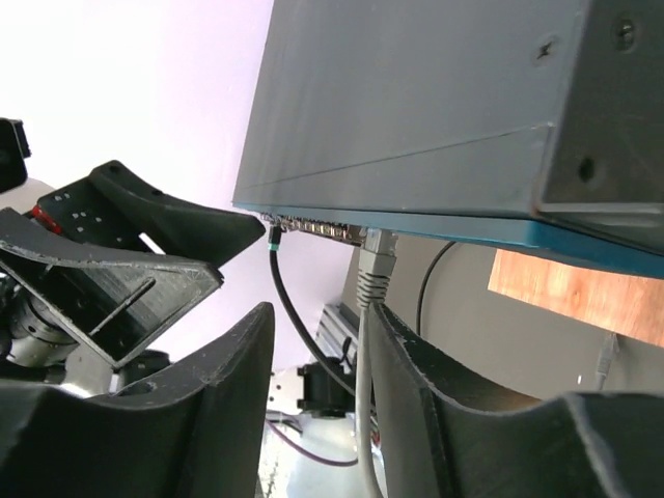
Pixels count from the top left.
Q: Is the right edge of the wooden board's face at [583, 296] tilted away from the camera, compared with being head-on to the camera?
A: no
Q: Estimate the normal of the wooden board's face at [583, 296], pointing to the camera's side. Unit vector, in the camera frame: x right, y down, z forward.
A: [-0.91, -0.15, -0.39]
